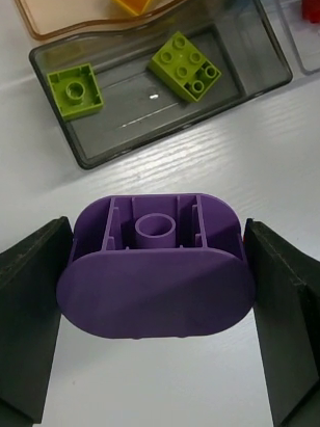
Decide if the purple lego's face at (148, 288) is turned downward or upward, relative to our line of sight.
Down.
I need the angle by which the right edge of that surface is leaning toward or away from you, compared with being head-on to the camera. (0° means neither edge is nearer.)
3 deg toward.
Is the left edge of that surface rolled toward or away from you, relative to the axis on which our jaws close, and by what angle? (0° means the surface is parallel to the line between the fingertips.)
0 deg.
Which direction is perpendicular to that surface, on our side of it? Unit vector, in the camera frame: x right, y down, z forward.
(-0.02, 0.47, -0.88)
